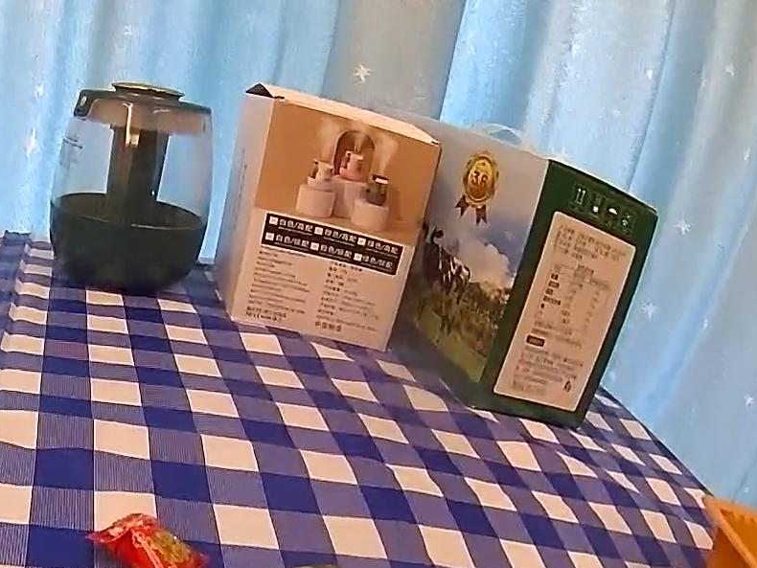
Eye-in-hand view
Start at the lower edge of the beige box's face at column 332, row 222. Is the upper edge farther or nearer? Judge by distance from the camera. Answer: nearer
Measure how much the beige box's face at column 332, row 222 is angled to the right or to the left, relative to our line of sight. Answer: to the right by 14 degrees
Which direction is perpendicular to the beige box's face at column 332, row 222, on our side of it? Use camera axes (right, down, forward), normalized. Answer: (0.28, 0.28, -0.92)
